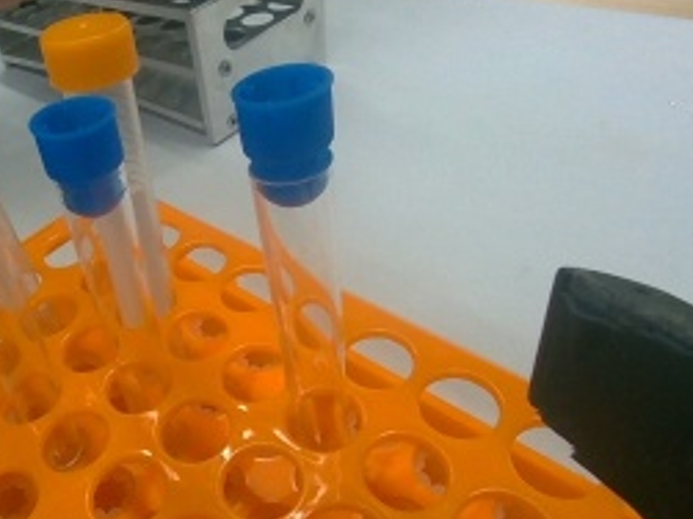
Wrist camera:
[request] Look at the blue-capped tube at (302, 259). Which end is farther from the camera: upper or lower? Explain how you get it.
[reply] Ends: upper (278, 66); lower (324, 449)
Axis, lower to upper (right, down, forward): [-0.04, -0.75, -0.66]
Result: The lower end
